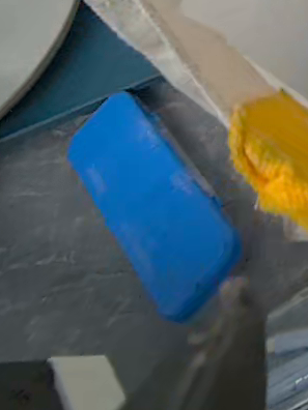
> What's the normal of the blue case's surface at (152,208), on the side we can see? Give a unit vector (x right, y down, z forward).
x=-0.60, y=-0.35, z=-0.72
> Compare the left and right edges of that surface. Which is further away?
left
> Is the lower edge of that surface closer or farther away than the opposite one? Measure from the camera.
closer
